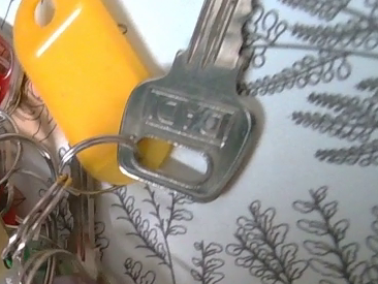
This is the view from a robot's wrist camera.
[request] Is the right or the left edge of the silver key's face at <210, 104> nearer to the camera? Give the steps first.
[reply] Normal (right, down, forward): (-0.37, 0.00, -0.93)
Result: Right
